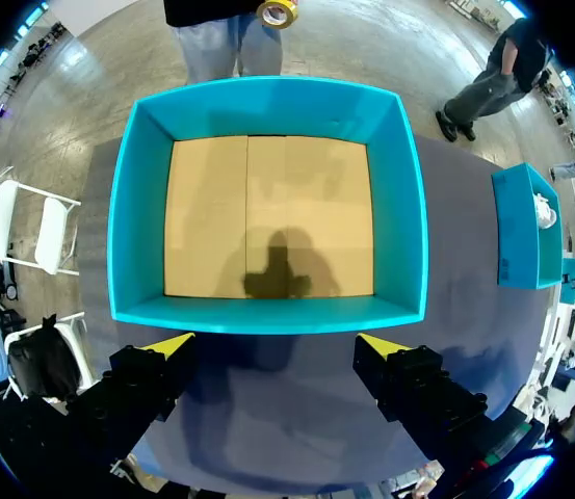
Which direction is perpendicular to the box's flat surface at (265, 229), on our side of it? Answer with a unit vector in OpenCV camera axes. [0.05, -0.03, -1.00]
